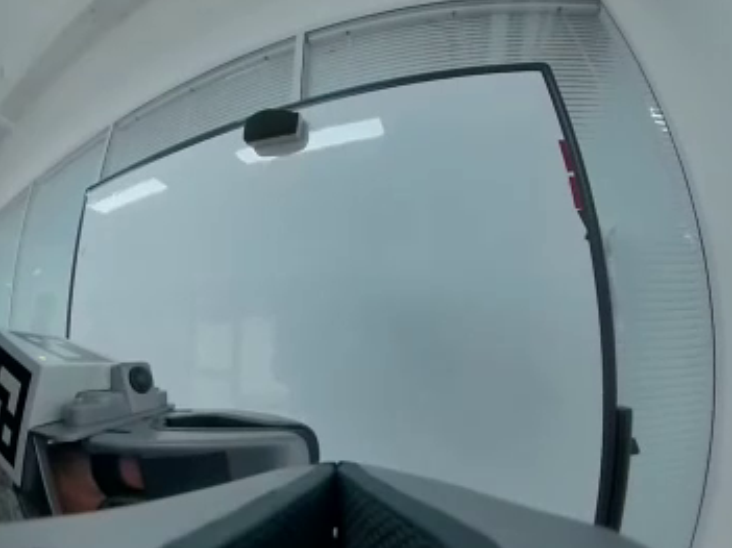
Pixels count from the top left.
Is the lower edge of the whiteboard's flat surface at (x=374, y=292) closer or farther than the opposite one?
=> Closer.
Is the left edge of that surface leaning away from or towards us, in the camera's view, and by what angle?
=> Away by 12°.
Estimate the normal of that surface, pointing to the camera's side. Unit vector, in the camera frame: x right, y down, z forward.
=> [-0.23, -0.21, -0.95]
